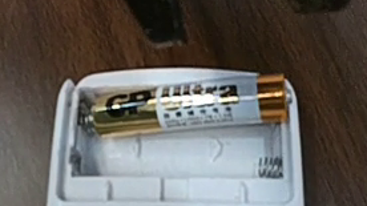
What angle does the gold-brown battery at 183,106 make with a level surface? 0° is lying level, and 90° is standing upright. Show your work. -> Ends: left 80,121; right 288,97
Axis, right to left (right, down, forward): [-0.99, 0.12, 0.11]
Up: [-0.01, -0.42, -0.91]
Result: 8 degrees
